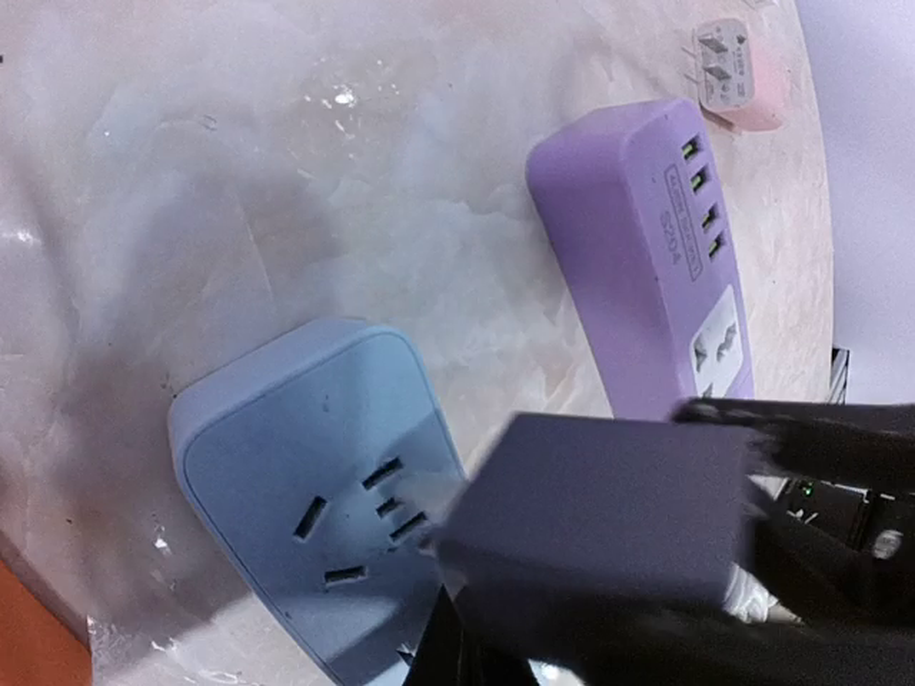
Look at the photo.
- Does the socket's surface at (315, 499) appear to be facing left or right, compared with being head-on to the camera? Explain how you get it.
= Normal (right, down, forward): [0.59, 0.14, -0.80]
Result: right
